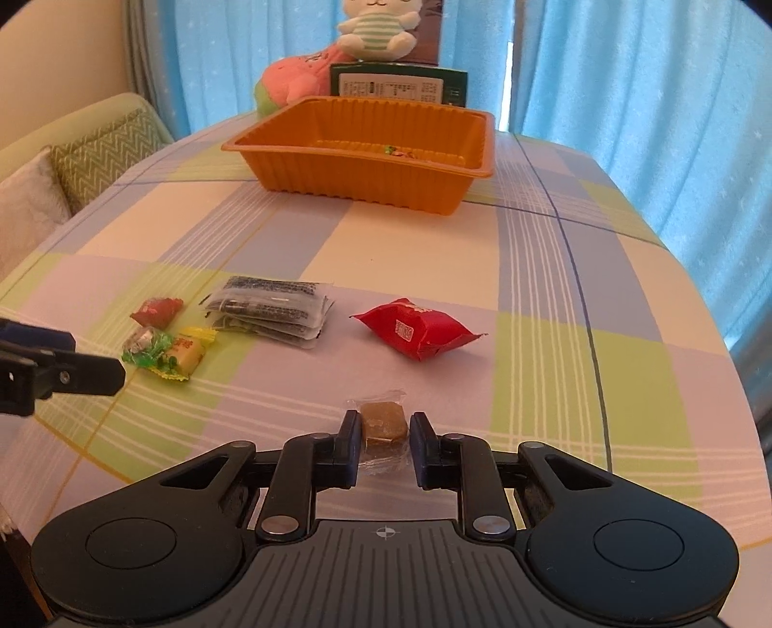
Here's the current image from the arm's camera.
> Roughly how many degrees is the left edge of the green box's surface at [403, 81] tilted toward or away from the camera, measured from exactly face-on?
away by 8°
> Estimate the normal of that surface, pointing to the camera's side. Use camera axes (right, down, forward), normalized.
x=-0.17, y=0.62, z=-0.76
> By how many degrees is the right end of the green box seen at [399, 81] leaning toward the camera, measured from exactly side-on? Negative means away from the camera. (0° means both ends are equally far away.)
8
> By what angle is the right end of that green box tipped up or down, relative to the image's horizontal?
down by 4°
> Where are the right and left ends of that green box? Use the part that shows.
[467, 89] and [330, 79]
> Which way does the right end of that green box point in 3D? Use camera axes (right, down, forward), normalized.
x=0.98, y=0.15, z=-0.10
